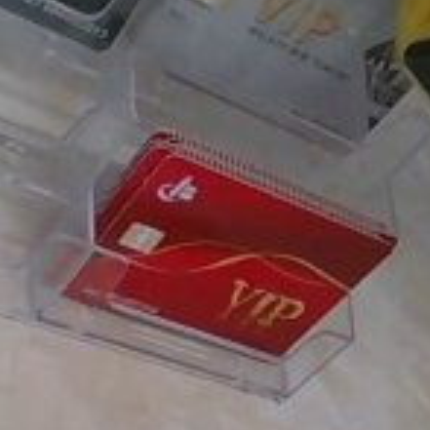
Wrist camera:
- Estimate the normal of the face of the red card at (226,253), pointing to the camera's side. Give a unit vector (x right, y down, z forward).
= x=0.28, y=0.65, z=-0.71
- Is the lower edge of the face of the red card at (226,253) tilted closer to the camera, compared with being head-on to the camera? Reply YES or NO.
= NO
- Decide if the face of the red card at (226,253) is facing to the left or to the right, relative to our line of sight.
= right
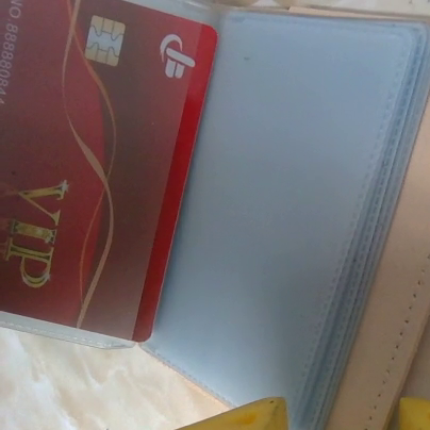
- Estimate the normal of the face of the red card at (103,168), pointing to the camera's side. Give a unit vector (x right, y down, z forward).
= x=-0.16, y=0.04, z=-0.99
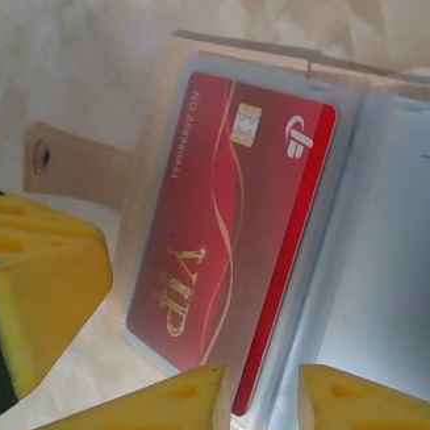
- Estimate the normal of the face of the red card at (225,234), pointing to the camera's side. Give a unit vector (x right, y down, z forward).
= x=-0.68, y=-0.03, z=-0.73
